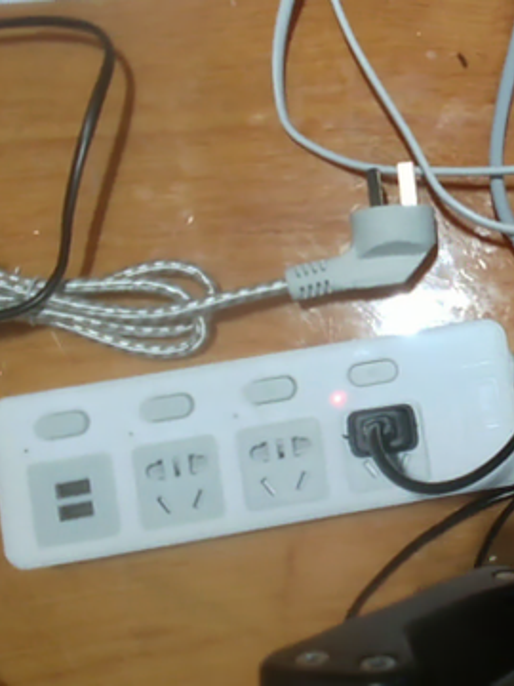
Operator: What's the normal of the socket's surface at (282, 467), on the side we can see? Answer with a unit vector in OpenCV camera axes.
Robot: [-0.20, -0.08, -0.98]
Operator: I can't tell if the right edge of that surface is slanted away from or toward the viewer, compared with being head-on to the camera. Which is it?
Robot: toward the viewer
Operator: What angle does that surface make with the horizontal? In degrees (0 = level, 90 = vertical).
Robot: 1°
